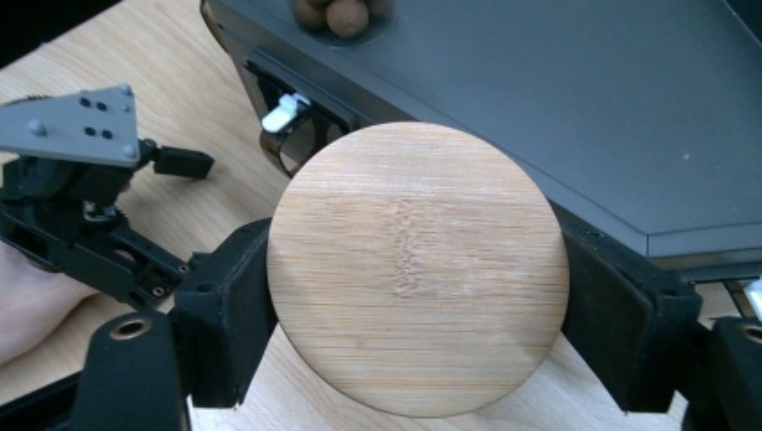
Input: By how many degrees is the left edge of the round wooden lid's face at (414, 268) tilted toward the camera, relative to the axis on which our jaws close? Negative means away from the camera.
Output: 1
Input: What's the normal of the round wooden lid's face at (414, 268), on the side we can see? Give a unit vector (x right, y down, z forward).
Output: x=0.03, y=-0.11, z=-0.99
